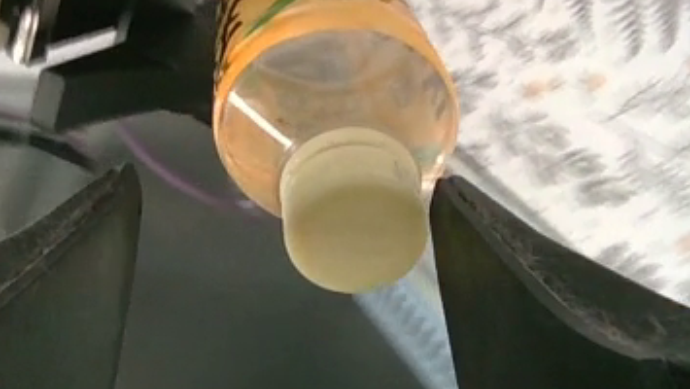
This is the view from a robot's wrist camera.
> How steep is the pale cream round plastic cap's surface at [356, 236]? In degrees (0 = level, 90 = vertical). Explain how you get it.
Normal (right, down, forward): (0.06, 0.37, -0.93)
Up: (-0.67, -0.08, -0.73)
Result: 52 deg
